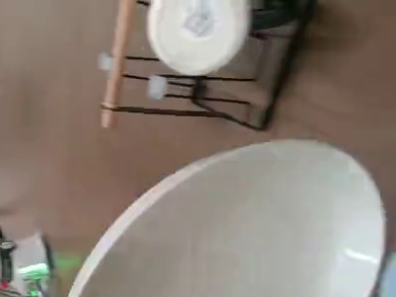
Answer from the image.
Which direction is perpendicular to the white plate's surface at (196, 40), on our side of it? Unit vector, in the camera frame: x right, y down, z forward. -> (-0.24, 0.45, -0.86)
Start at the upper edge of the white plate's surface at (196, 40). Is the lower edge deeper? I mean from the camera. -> Yes
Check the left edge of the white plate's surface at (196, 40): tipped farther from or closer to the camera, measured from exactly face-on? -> Farther
